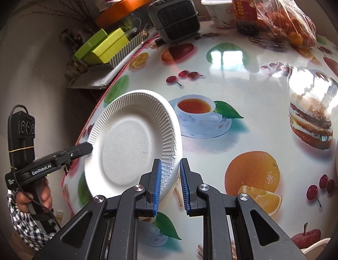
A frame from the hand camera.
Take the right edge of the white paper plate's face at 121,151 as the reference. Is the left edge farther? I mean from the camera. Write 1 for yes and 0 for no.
1

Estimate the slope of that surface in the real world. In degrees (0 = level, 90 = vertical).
7 degrees.

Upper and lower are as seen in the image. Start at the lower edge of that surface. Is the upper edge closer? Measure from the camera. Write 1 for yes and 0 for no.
0

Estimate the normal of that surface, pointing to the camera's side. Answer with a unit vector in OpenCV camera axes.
[-0.44, -0.31, -0.84]

